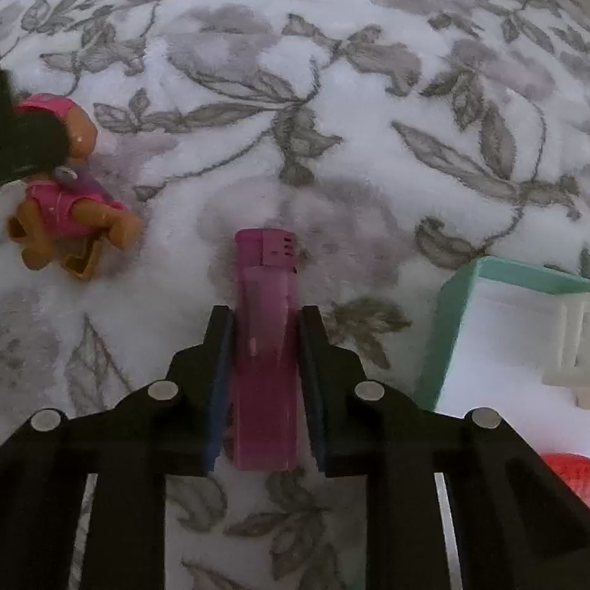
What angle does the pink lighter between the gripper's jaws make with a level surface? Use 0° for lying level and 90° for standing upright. 7°
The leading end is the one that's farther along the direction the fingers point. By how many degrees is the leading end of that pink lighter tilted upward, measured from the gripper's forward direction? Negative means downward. 57
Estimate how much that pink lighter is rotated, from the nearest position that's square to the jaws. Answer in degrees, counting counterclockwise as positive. -2
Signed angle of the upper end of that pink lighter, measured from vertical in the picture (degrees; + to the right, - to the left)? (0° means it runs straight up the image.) 2
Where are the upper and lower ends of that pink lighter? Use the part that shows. (268, 229) and (261, 470)
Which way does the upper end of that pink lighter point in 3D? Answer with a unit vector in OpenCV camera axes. (0.01, -0.99, 0.11)
